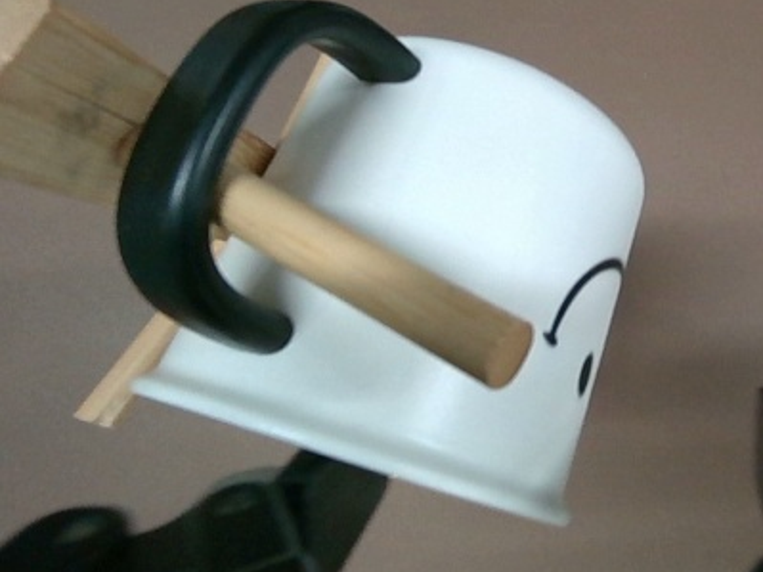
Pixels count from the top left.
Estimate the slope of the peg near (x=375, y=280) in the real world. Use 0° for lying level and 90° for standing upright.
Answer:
17 deg
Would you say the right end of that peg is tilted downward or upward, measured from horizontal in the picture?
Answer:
Down
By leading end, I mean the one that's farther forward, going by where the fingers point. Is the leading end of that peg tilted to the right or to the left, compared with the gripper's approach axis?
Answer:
Left
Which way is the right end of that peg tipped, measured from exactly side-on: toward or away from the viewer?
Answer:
Toward
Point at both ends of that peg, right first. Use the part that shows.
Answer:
(x=522, y=364) and (x=216, y=189)
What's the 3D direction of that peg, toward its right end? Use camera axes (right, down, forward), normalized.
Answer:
x=0.73, y=0.44, z=-0.52
